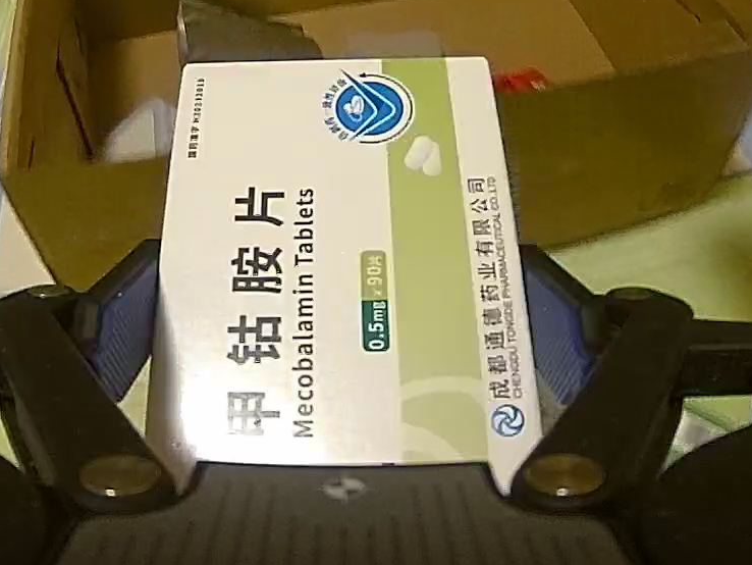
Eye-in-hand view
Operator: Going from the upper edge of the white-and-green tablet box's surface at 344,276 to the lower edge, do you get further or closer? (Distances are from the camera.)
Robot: Closer.
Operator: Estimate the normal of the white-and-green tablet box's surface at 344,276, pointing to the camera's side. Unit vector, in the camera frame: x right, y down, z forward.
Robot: (0.01, -0.37, -0.93)
